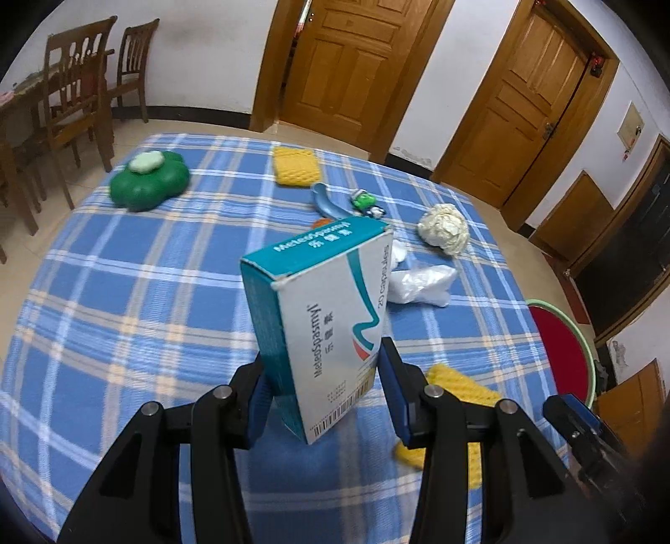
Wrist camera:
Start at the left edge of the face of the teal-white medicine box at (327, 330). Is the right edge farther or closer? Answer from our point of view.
Farther.
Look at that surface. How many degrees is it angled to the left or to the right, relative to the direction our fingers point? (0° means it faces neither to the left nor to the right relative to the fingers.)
Right by 42°.
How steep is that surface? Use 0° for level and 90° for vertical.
60°.
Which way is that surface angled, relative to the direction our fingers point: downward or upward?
Down.
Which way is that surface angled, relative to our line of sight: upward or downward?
Down.
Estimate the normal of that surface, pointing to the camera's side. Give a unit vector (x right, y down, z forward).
(0.68, 0.29, -0.67)
